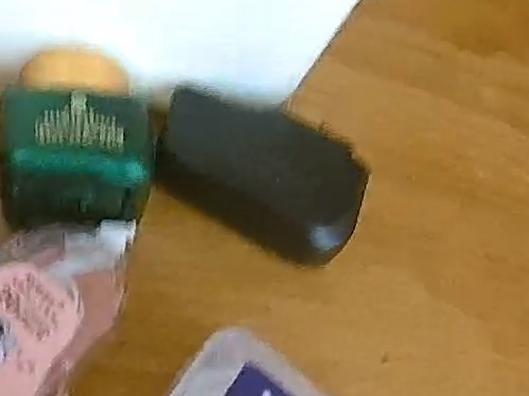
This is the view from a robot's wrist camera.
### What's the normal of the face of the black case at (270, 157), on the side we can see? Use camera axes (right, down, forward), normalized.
[0.28, -0.46, -0.84]

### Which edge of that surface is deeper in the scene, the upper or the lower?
upper

